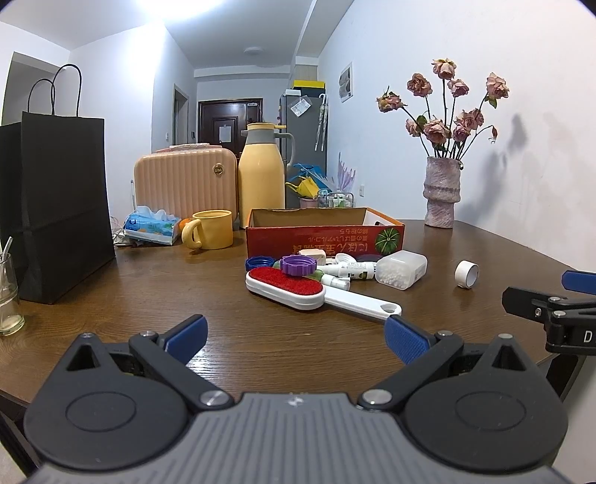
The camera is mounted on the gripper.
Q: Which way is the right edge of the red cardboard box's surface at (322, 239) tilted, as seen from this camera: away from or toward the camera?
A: Away from the camera
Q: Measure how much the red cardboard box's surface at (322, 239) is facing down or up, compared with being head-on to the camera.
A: 19 degrees down
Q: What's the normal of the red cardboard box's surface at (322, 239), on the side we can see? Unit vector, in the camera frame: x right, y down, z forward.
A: x=0.13, y=0.32, z=-0.94
